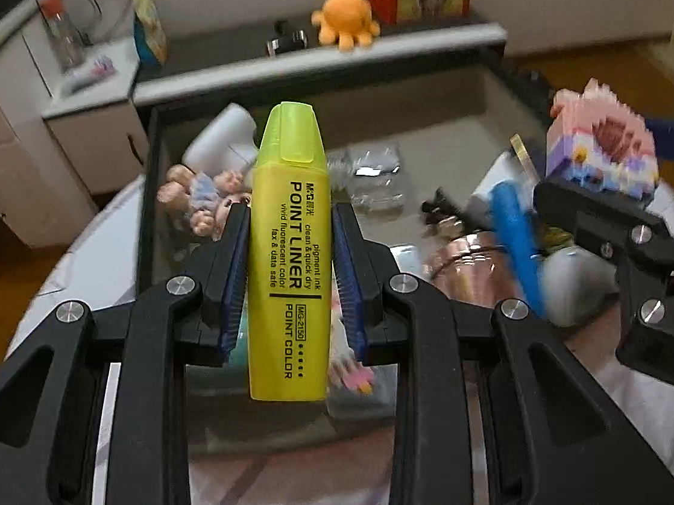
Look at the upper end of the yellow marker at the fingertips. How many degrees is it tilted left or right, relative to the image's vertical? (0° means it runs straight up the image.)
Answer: right by 1°
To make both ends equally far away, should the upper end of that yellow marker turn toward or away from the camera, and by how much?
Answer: turn it toward the camera by 12°
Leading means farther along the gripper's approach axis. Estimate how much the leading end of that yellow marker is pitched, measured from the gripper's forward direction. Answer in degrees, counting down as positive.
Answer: -44
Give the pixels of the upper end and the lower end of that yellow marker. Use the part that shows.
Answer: (292, 102) and (286, 401)
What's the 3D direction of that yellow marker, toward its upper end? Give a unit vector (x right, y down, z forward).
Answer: [-0.02, -0.99, 0.17]
